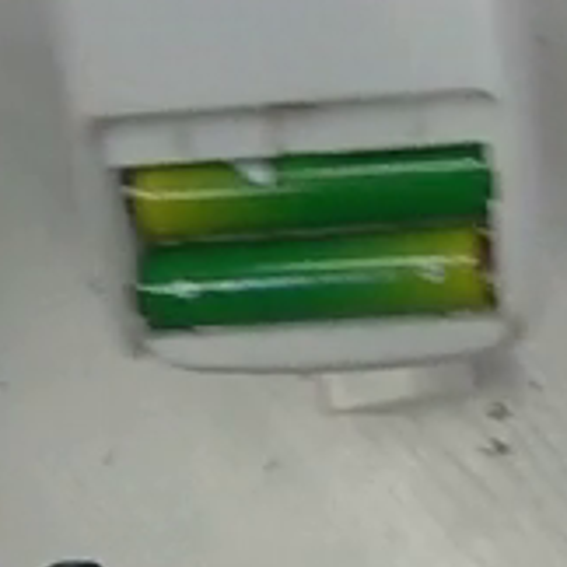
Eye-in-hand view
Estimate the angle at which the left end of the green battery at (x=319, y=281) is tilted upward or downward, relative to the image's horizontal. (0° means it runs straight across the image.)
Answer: 4 degrees down
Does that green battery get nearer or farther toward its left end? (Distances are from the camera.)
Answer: farther
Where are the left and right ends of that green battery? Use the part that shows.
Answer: (x=140, y=293) and (x=493, y=270)
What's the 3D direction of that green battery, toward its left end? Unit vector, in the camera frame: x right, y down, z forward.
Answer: x=-0.96, y=0.07, z=0.28
